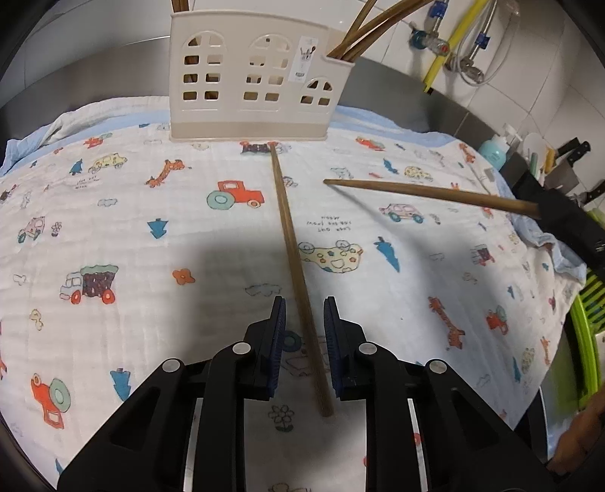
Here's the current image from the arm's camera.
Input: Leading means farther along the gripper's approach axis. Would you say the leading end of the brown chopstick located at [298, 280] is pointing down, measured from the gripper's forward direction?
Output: No.
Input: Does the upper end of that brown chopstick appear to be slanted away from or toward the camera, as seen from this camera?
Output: Away.
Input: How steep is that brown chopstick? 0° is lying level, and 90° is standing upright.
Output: 1°.
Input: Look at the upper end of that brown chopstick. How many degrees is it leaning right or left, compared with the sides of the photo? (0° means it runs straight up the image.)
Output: 12° left.
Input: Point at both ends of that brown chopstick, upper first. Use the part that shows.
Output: [272, 143] and [328, 416]
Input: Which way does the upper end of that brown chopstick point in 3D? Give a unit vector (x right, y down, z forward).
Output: (-0.19, -0.83, 0.53)
